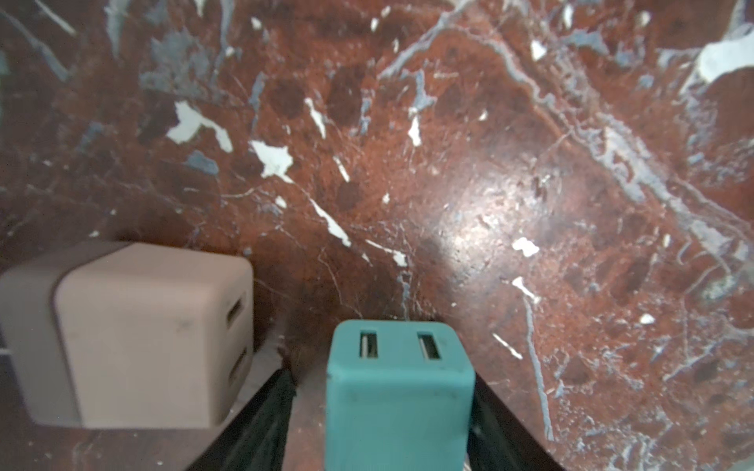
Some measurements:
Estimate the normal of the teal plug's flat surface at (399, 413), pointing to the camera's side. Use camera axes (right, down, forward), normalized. (0.06, 0.19, -0.98)
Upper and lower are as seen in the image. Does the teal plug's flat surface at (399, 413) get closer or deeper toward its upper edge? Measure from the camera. Closer
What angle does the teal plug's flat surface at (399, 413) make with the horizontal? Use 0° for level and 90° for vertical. 6°
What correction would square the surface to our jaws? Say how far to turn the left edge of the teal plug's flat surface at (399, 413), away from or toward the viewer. Turn it away from the viewer by 2°
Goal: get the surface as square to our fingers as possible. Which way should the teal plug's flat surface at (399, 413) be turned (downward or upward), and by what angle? Turn it downward by 16°
